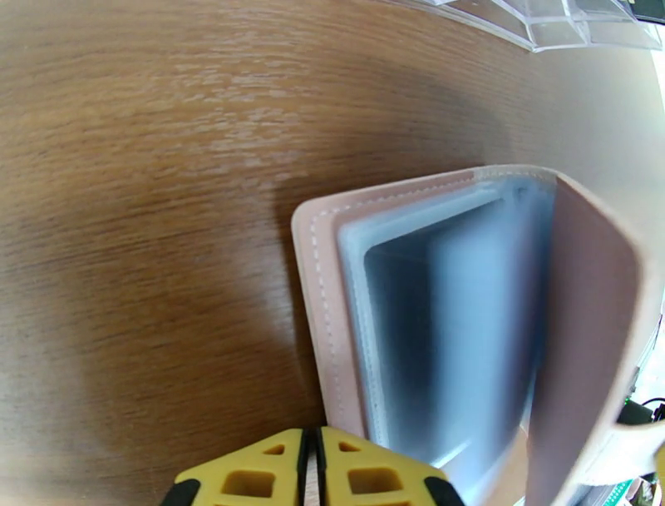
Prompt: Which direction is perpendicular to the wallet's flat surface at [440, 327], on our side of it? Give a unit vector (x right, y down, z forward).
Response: x=0.40, y=0.17, z=-0.90

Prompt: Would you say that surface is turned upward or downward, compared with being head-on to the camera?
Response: Down

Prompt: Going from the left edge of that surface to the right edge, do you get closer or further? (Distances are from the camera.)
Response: Further

